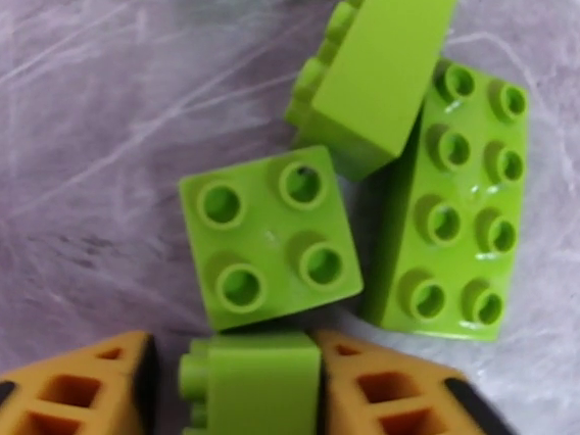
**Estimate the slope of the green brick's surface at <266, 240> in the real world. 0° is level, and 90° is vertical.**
3°

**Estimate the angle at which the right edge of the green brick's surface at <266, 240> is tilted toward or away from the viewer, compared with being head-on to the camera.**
away by 1°

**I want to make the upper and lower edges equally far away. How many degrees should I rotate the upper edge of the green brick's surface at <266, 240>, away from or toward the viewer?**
turn it toward the viewer by 1°

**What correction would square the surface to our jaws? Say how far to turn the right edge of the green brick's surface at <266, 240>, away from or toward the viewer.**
turn it away from the viewer by 4°

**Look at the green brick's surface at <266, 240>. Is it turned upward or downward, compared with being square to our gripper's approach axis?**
up

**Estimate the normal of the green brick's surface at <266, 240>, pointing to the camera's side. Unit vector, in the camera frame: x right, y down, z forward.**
(0.07, -0.07, -1.00)

